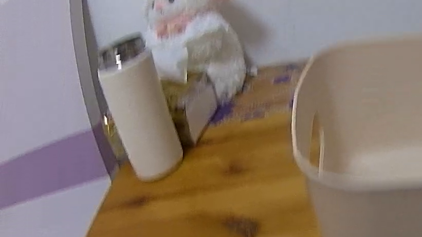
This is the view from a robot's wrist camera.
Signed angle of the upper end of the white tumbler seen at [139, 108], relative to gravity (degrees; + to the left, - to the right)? 0
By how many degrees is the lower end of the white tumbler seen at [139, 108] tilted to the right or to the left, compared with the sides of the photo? to the right by 20 degrees
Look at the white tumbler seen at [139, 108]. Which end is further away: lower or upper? the lower end
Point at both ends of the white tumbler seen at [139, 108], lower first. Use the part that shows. [166, 174] and [118, 40]
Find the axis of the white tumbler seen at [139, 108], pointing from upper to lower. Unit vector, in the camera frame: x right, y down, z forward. x=0.30, y=0.87, z=0.40
